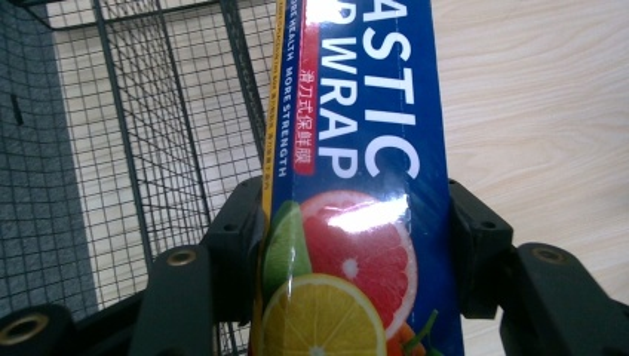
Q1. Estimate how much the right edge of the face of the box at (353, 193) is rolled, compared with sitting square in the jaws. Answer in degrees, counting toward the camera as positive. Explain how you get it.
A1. Normal (right, down, forward): (0.10, -0.30, -0.95)
Line between the fingertips: (1.00, 0.00, 0.00)
Result: -6

